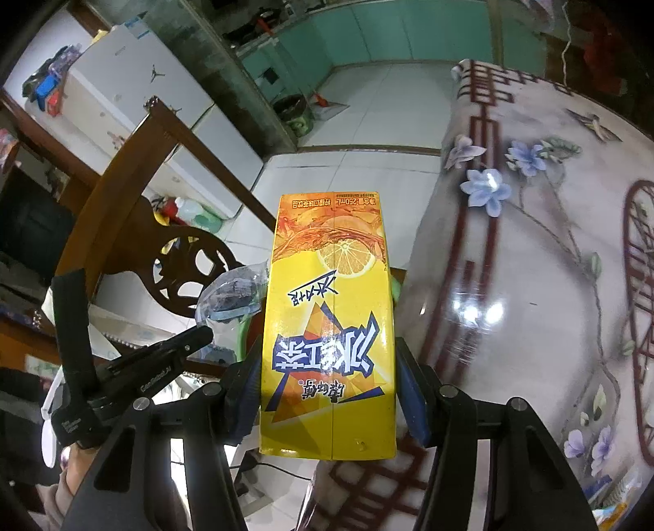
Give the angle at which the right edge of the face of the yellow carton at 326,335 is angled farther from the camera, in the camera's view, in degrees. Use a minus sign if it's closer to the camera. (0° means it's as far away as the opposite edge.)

-6

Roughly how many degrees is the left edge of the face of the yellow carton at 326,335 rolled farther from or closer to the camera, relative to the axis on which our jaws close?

farther from the camera by 5 deg

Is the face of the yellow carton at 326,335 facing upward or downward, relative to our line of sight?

upward

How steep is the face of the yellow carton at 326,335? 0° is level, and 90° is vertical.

16 deg

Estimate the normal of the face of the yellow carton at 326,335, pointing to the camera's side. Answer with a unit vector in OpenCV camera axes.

[-0.09, -0.43, -0.90]

